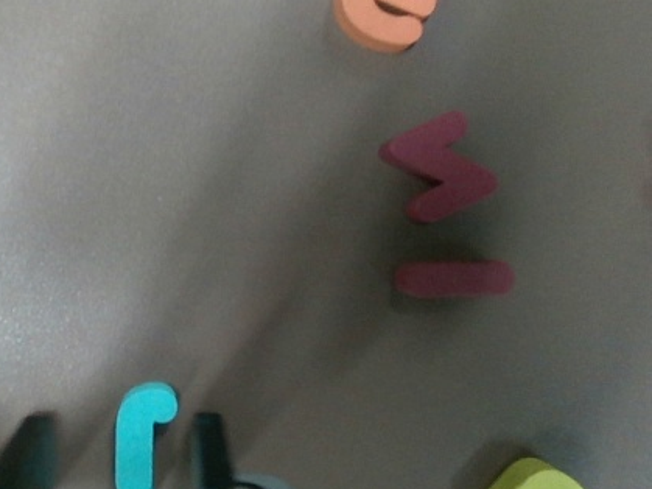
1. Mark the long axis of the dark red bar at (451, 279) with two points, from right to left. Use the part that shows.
(513, 278) and (394, 281)
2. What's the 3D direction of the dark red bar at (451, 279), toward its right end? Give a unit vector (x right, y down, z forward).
(0.97, -0.03, 0.23)
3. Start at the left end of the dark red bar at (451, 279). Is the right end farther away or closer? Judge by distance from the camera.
Farther away
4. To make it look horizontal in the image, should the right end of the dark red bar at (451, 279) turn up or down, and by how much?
Turn it down by 2°
